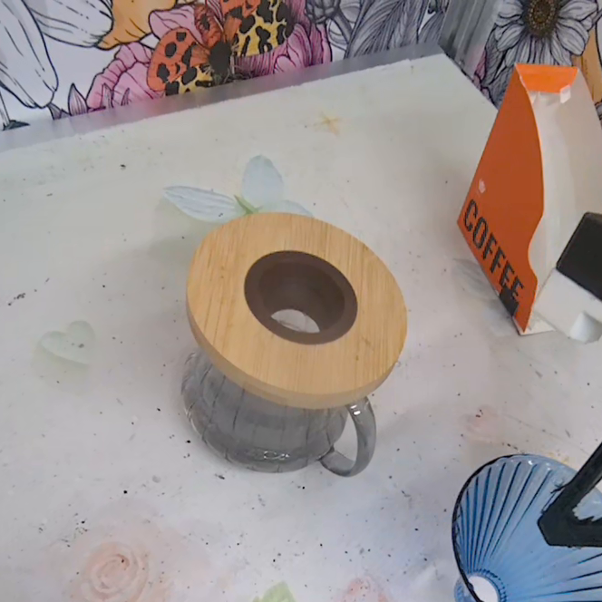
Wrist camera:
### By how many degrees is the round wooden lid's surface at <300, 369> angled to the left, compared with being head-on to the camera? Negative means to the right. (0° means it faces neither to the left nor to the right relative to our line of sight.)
-14

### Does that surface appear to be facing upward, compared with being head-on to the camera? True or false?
True.

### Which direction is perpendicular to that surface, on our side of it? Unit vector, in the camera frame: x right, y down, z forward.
[0.19, -0.69, -0.69]

